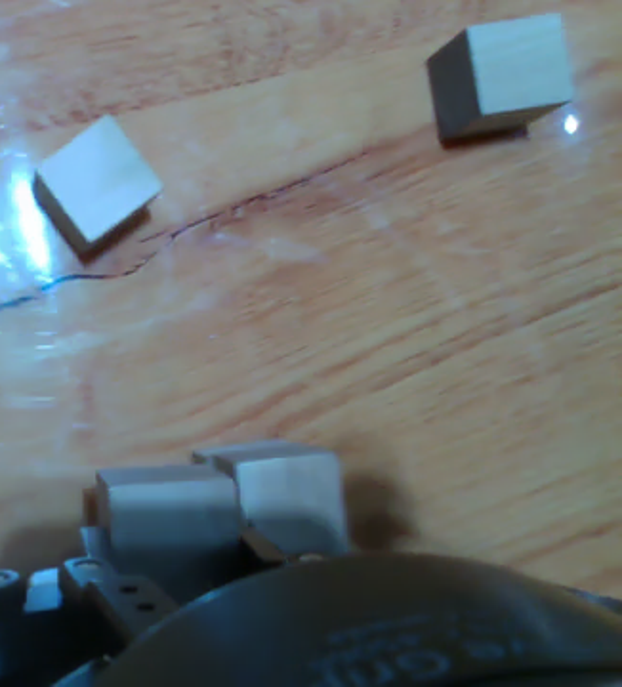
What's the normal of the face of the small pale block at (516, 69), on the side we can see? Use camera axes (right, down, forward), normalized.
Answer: x=0.30, y=-0.03, z=-0.95
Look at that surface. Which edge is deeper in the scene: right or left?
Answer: Right.
